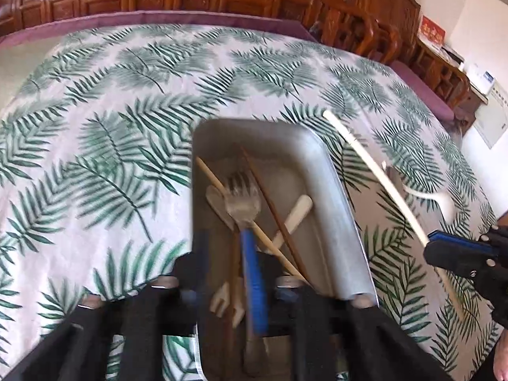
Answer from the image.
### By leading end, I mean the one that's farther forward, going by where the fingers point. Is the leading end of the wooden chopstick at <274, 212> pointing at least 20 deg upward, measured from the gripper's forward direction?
Yes.

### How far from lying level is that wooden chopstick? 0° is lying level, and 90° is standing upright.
2 deg.

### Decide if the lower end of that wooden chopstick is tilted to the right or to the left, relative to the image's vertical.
Right.

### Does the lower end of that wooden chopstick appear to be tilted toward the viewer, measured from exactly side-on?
Yes.

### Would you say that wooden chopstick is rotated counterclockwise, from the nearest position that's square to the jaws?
Yes.

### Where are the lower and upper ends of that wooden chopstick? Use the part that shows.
<307, 280> and <240, 145>

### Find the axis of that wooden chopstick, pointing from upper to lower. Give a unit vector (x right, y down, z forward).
[0.40, 0.82, -0.41]

